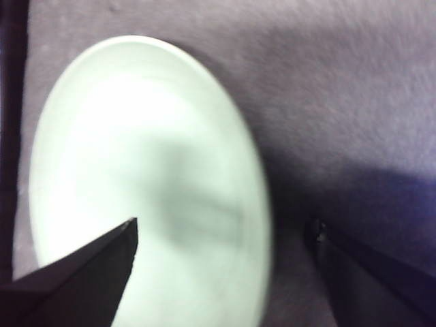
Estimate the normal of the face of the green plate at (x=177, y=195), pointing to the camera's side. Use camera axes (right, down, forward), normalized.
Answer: x=-0.59, y=0.10, z=-0.80
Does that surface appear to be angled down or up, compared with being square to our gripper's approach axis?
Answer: up
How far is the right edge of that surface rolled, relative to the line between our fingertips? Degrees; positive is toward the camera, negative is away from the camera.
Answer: 35
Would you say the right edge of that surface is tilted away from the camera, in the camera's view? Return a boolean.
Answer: false
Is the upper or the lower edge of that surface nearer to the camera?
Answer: upper
